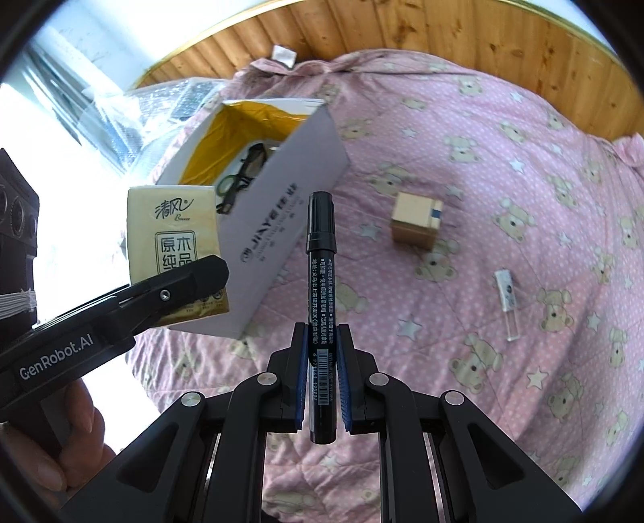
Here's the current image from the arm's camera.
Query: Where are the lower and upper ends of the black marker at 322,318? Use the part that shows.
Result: 323,444 and 320,191
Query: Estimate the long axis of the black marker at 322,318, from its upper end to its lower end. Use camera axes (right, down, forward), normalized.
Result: x=0.01, y=0.95, z=-0.31
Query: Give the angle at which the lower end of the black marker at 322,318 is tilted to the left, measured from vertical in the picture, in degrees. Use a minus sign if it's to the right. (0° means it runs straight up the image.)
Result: -1
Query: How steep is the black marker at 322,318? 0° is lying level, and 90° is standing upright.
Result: 3 degrees
